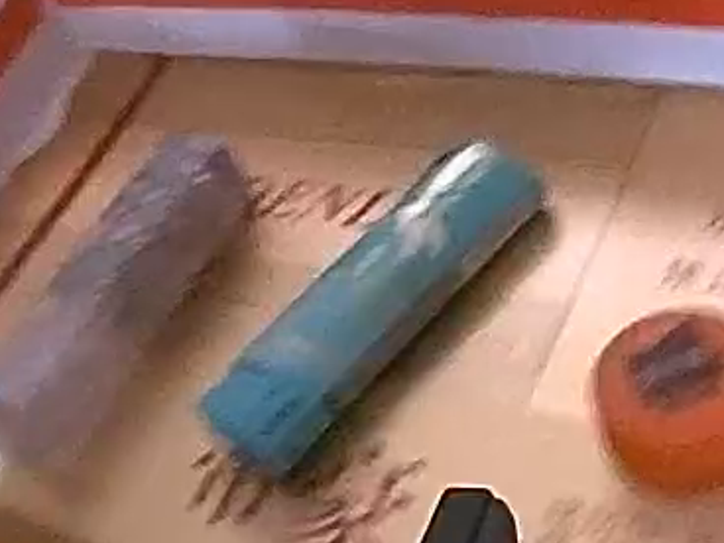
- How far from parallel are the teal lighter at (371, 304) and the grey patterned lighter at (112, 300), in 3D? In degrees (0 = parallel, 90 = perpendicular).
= 12°
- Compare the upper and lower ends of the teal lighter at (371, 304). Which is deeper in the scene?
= the upper end
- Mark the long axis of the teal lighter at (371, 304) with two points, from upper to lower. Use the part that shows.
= (519, 153) and (227, 457)
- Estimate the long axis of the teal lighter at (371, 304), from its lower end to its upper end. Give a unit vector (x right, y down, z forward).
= (0.68, -0.67, 0.30)
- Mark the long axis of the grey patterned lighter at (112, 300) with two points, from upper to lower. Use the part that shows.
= (230, 148) and (1, 456)
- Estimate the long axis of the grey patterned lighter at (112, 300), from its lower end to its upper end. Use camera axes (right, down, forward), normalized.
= (0.52, -0.75, 0.41)
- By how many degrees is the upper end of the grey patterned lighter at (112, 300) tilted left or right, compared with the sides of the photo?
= 37° right
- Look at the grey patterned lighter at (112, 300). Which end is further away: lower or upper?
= the upper end
